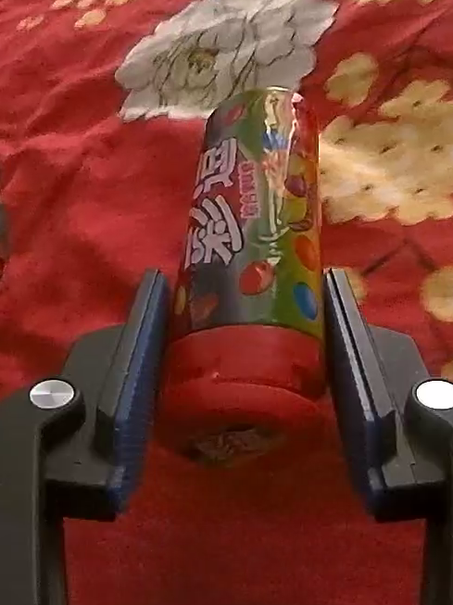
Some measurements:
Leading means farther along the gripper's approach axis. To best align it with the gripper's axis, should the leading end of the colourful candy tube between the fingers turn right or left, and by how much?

Turn it left by 5°

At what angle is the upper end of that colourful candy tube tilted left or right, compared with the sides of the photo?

Right by 5°

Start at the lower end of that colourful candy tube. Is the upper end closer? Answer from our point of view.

No

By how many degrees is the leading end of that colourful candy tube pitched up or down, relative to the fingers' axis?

Up by 26°

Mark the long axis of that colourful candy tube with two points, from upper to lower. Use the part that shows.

(268, 86) and (234, 468)

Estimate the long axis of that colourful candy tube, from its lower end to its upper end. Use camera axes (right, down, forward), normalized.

x=0.10, y=-0.83, z=0.55

